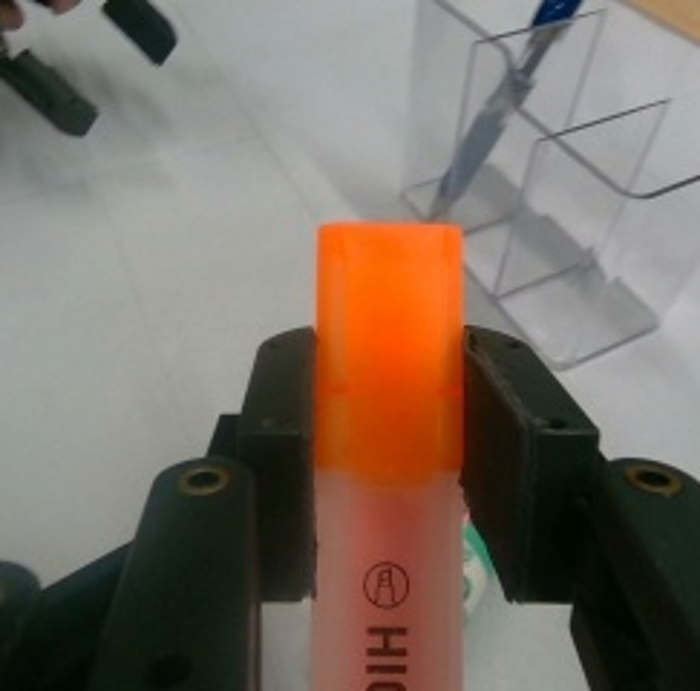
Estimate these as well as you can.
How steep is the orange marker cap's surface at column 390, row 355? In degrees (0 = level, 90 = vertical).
35°
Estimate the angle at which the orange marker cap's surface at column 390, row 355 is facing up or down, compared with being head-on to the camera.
2° up
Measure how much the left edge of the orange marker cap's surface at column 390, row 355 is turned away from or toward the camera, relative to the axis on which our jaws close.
1° away
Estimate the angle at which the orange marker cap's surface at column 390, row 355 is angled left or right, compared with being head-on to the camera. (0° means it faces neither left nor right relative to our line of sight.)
5° right
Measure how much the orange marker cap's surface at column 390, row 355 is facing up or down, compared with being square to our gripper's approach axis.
21° up
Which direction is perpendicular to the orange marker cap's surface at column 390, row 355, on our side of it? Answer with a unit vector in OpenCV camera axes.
(0.02, -0.05, -1.00)
